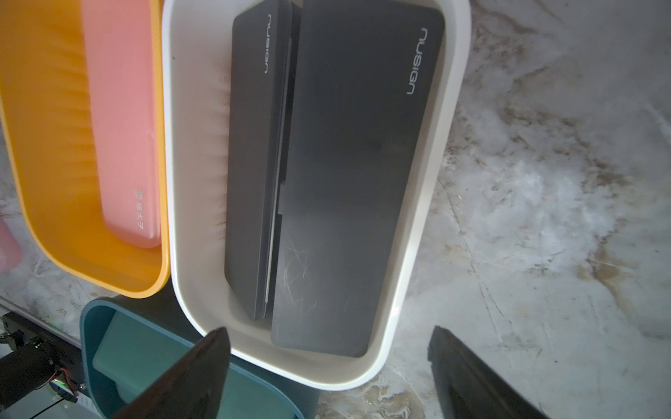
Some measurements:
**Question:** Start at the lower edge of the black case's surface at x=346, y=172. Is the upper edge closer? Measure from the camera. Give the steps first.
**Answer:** Normal (right, down, forward): [-0.02, 0.28, -0.96]
Result: Yes.

